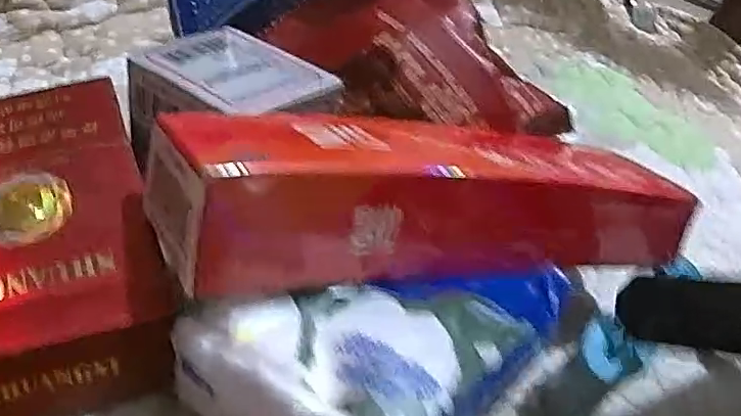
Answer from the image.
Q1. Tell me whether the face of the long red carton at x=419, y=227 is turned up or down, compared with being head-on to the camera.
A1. Down

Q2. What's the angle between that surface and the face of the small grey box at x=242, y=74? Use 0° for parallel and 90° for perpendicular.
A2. 71°

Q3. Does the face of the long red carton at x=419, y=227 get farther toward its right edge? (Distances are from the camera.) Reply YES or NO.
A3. YES

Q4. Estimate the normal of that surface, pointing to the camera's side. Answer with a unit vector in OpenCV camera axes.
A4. x=0.47, y=0.34, z=-0.82

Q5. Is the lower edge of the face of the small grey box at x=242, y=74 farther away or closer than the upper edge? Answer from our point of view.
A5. Closer

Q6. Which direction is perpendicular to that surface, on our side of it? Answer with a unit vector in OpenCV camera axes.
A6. x=0.18, y=-0.77, z=-0.61

